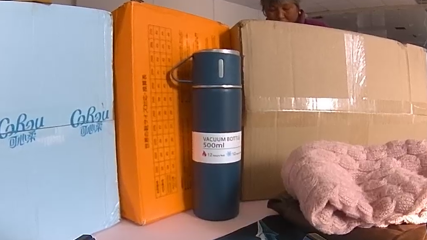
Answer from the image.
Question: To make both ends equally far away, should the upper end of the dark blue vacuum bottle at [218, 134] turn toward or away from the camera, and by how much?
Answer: Turn it away from the camera by 8°

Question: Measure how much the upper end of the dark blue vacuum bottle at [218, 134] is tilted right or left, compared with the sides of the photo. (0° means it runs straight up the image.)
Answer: 0°

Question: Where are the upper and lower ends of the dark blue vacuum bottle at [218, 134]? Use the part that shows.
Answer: [217, 49] and [217, 220]

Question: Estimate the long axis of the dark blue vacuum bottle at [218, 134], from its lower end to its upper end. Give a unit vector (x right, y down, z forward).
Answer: (0.00, -1.00, -0.08)

